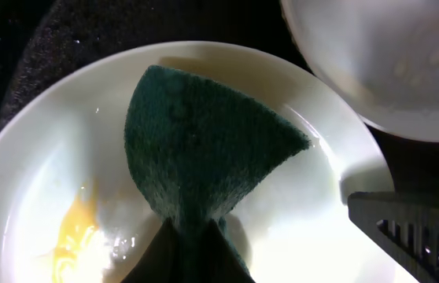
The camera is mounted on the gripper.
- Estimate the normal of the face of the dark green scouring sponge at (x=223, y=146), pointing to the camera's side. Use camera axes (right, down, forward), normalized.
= x=0.18, y=-0.06, z=-0.98
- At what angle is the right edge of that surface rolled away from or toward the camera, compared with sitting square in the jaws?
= away by 3 degrees
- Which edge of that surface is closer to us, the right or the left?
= left
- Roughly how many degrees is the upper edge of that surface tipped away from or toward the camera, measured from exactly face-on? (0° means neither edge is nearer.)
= away by 3 degrees
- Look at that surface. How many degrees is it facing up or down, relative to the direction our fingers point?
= up by 30 degrees
